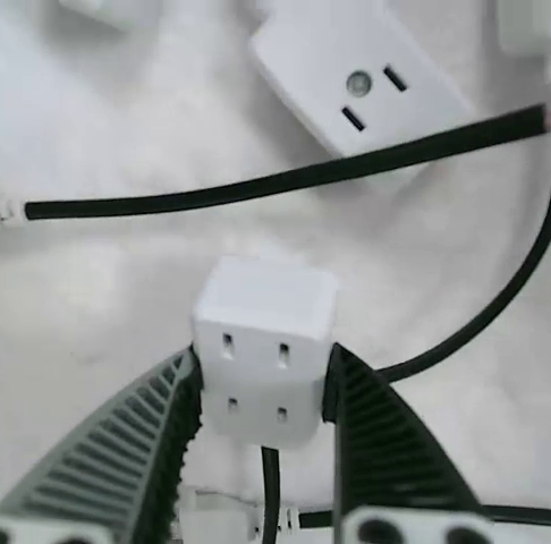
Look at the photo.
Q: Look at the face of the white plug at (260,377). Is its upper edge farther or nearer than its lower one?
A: Nearer
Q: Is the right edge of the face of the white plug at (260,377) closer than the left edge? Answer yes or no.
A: Yes
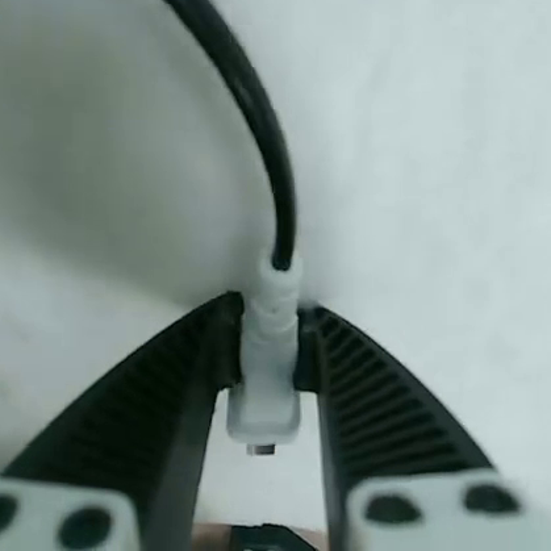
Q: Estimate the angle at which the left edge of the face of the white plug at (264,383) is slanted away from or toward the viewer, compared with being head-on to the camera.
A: Away from the viewer by 4°
